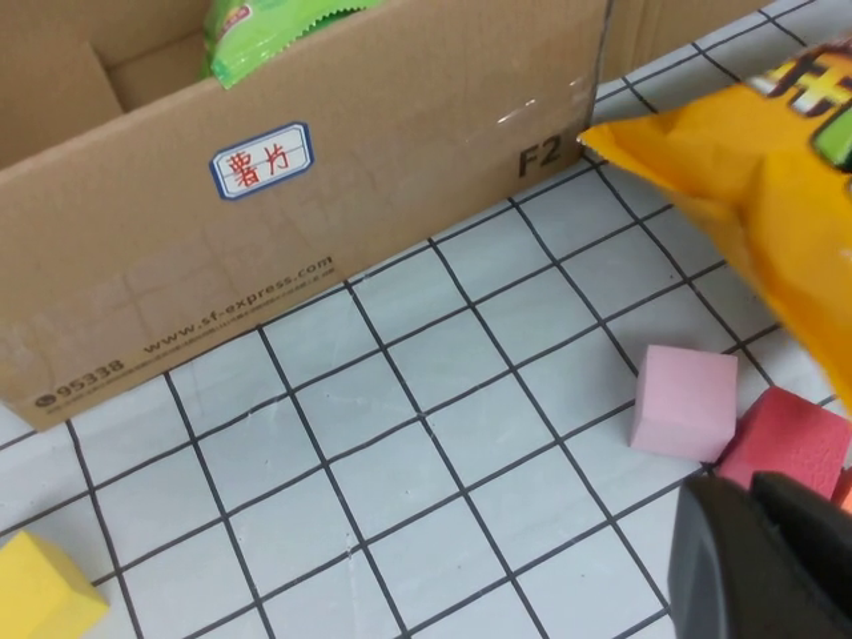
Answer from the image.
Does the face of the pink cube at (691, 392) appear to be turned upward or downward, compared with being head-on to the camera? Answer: Up
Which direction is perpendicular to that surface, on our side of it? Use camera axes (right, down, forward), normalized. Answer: x=-0.07, y=-0.47, z=-0.88
